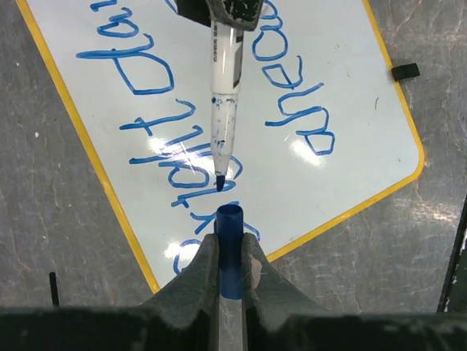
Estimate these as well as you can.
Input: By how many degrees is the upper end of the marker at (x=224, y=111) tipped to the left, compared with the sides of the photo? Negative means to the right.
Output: -3
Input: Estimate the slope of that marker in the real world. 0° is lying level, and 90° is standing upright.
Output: 13°
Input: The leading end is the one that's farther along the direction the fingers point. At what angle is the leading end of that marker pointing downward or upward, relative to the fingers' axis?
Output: 68° upward
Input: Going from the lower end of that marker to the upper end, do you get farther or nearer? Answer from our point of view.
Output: Nearer
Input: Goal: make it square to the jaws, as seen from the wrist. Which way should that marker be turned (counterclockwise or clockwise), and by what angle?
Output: Turn it 5° counterclockwise
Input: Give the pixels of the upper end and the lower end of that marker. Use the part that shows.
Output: (x=229, y=22) and (x=219, y=191)
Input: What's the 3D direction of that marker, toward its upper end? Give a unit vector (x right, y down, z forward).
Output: [0.07, -0.90, -0.43]
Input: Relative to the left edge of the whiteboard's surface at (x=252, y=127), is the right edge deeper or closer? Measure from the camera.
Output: Deeper
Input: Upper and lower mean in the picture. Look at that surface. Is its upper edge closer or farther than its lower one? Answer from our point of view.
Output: Farther
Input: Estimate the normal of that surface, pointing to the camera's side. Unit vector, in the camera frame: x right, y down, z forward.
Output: [0.33, -0.10, -0.94]
